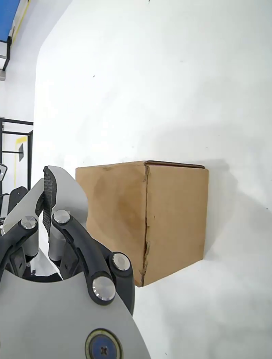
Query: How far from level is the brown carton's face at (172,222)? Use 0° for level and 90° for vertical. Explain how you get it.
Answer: Normal (right, down, forward): [0.77, 0.03, -0.64]
Up: [-0.60, 0.01, -0.80]
Result: 87°
